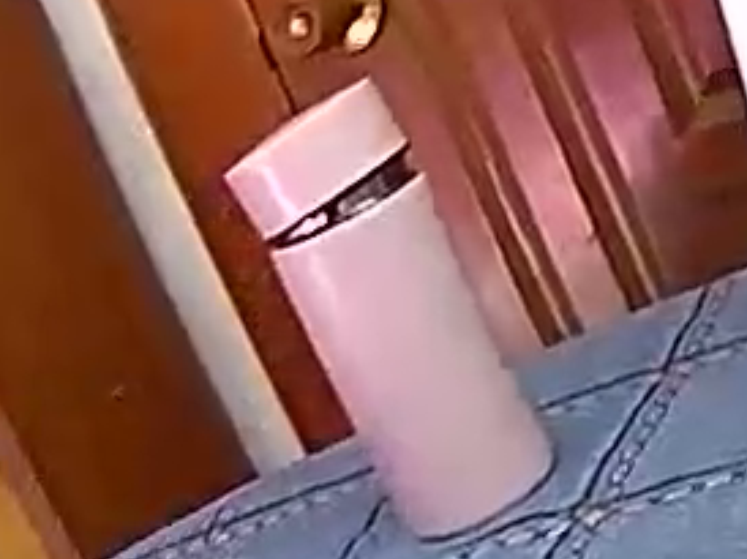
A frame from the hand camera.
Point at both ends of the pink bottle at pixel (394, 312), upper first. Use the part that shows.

(303, 106) and (491, 516)

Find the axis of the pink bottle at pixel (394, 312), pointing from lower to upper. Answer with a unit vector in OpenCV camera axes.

x=-0.43, y=-0.89, z=-0.17

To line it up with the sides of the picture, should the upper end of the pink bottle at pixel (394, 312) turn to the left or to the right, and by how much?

Turn it 25° right

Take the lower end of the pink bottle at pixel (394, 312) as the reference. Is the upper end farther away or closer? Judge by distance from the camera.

Closer

